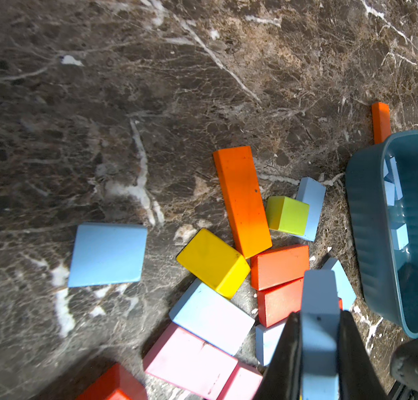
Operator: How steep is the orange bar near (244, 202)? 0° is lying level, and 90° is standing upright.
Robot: 1°
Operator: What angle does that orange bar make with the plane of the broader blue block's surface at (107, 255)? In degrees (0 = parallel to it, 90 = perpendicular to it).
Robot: 0°
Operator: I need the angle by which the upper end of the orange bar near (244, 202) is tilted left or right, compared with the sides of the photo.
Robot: 14° left
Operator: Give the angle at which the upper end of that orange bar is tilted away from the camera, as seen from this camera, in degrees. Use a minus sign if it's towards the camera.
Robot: -5
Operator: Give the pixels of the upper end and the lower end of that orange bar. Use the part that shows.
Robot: (231, 147) and (257, 255)
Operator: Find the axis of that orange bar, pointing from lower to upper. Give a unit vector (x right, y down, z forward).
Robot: [-0.25, -0.97, -0.04]
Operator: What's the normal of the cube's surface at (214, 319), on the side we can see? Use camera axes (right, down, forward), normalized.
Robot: [0.29, -0.01, -0.96]
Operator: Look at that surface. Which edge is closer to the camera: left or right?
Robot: Left
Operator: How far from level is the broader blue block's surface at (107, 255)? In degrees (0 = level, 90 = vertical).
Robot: 3°
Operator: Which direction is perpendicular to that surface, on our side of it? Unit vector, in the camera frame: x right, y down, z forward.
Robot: [0.24, -0.01, -0.97]
